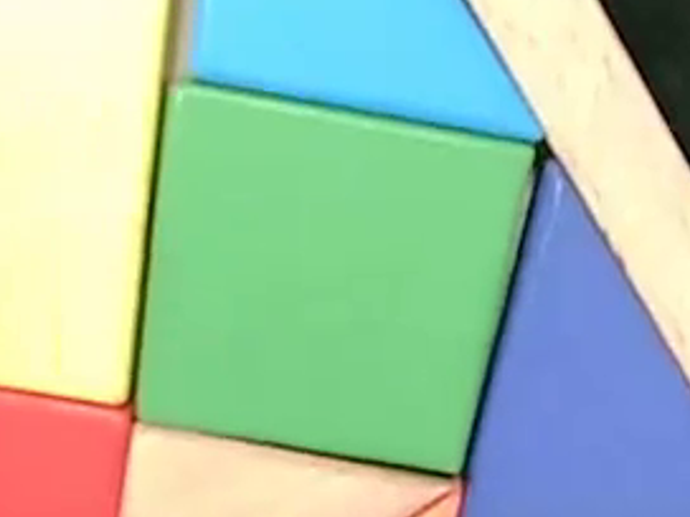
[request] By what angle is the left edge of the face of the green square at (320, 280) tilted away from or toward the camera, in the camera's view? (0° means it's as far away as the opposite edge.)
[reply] 4° away from the camera
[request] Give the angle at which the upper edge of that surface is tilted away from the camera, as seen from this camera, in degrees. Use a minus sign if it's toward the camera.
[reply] -14
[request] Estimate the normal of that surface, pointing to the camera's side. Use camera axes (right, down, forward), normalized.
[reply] (-0.06, 0.22, -0.97)
